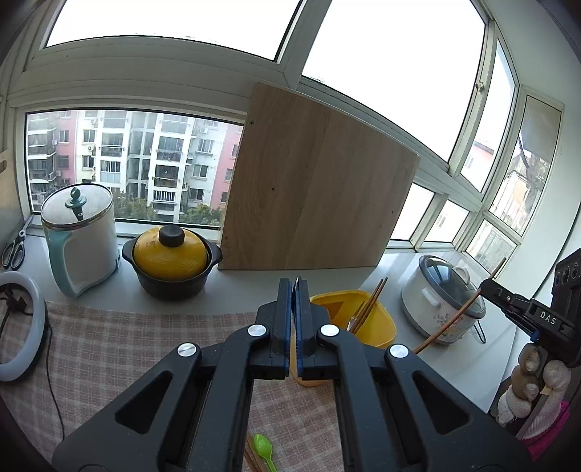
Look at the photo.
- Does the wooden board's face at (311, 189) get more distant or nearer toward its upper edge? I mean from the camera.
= Nearer.
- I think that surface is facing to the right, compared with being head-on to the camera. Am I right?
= Yep.
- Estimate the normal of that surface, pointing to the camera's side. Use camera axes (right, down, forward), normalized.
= [0.41, 0.47, -0.79]
